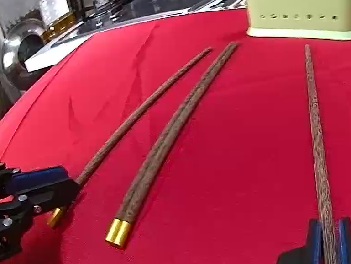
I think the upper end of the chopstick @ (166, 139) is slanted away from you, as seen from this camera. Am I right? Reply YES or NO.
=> YES
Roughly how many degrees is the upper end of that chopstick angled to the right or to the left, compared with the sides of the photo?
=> 31 deg to the right
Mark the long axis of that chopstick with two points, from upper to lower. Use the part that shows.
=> (235, 42) and (112, 245)
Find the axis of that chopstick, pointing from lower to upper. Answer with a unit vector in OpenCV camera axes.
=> (0.43, -0.66, 0.61)
